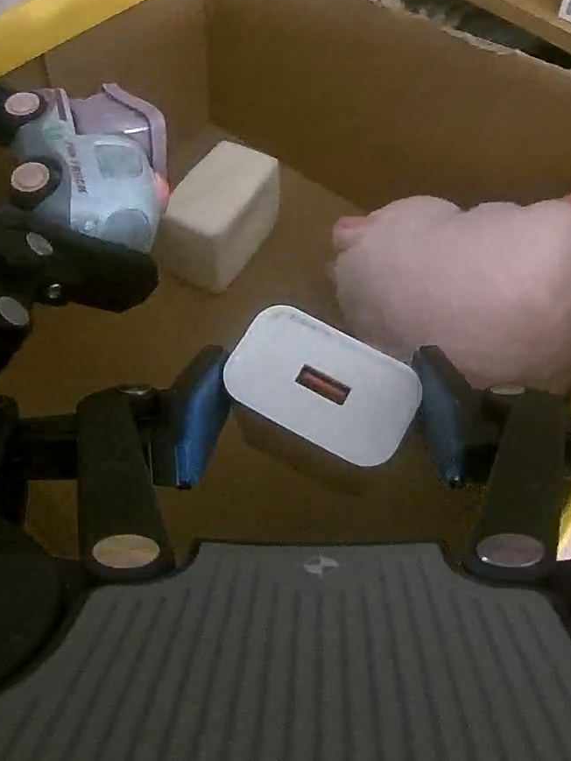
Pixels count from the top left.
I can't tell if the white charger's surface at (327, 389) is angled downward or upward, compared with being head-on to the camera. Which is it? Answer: Upward.
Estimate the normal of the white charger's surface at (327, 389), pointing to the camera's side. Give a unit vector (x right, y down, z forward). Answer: (-0.03, -0.34, -0.94)
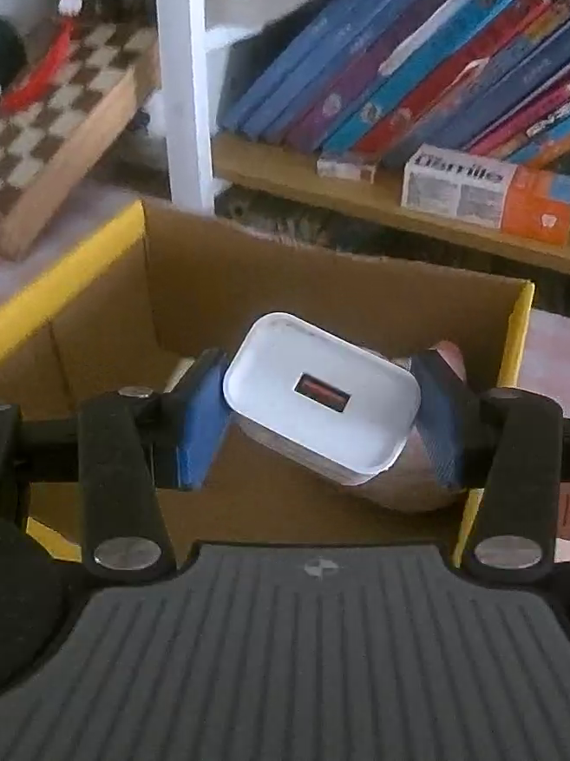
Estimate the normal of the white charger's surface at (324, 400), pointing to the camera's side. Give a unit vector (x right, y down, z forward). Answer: (-0.06, -0.25, -0.97)
